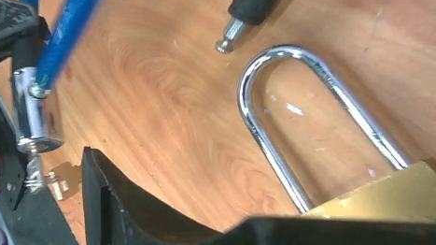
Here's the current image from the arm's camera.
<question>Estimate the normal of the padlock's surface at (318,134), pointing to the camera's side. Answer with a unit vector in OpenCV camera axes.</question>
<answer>[-0.62, 0.07, -0.78]</answer>
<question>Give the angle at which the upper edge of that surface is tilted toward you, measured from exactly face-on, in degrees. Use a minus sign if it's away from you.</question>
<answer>6</answer>
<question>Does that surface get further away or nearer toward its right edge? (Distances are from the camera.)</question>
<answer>nearer</answer>
